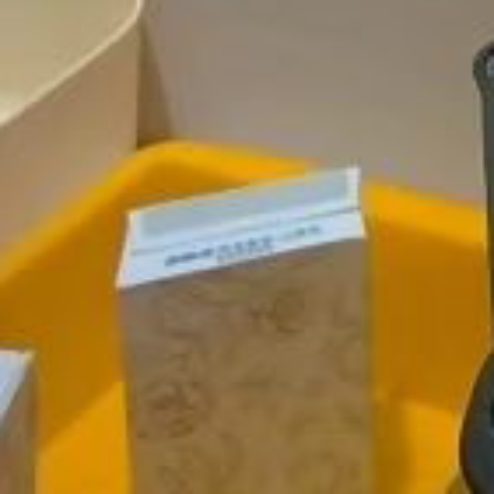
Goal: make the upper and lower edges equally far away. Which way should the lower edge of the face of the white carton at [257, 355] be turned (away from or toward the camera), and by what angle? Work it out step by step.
Normal (right, down, forward): [0.05, 0.57, -0.82]
Result: Turn it toward the camera by 38 degrees

